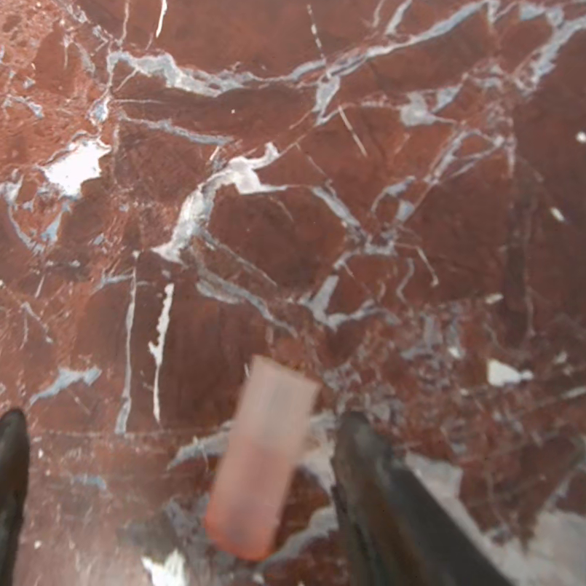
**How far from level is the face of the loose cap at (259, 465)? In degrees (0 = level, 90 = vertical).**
2°

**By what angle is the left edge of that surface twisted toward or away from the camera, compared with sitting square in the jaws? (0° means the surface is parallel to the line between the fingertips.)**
Away by 14°

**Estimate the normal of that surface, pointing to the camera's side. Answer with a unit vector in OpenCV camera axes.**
[-0.02, -0.02, -1.00]

